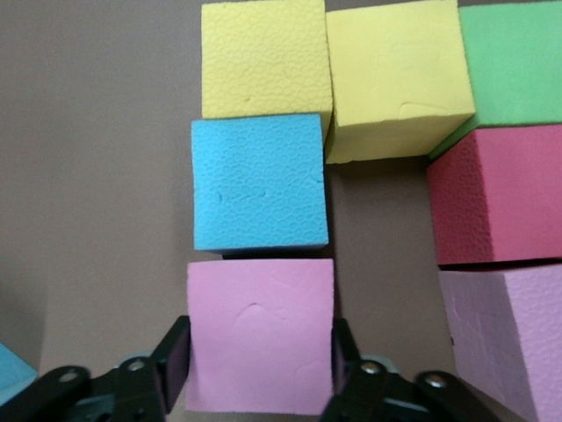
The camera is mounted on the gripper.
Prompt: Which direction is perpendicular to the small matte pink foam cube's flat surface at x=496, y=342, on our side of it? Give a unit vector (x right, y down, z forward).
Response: [-0.99, 0.12, -0.02]

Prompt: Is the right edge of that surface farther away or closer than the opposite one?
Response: closer

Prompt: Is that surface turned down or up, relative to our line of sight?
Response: down

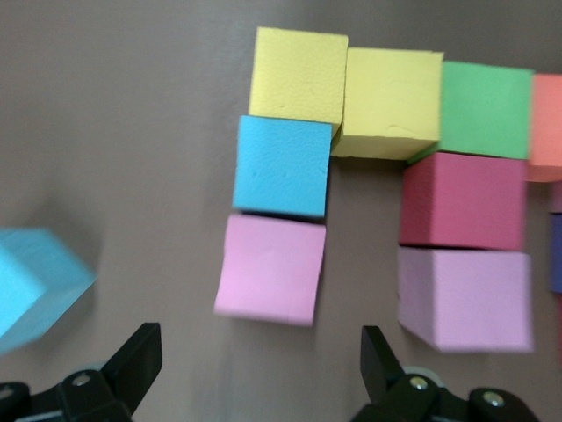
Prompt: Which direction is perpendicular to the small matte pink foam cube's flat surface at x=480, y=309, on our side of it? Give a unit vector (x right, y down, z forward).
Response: [0.00, -0.07, -1.00]

